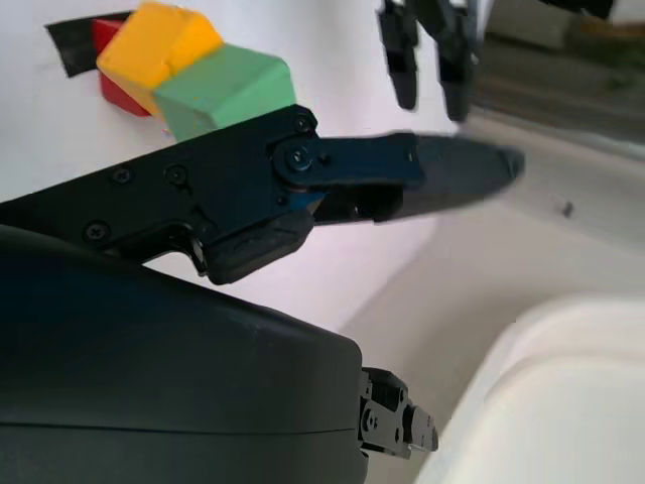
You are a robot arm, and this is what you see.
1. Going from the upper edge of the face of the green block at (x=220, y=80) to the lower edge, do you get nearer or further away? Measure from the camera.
nearer
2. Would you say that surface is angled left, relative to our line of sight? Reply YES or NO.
YES
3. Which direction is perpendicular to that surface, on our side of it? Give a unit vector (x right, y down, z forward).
[-0.21, -0.58, -0.79]
